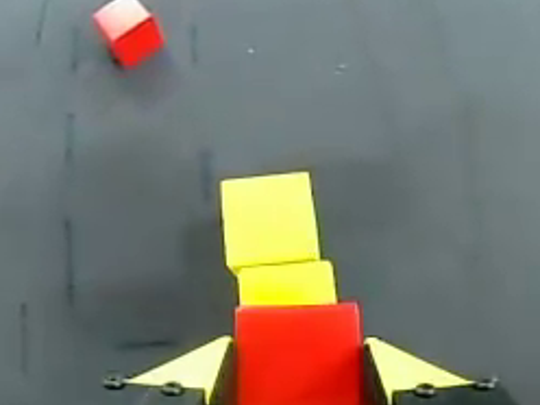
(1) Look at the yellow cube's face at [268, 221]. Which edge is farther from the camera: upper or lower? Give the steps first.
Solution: Normal (right, down, forward): (-0.02, -0.29, -0.96)
Result: upper
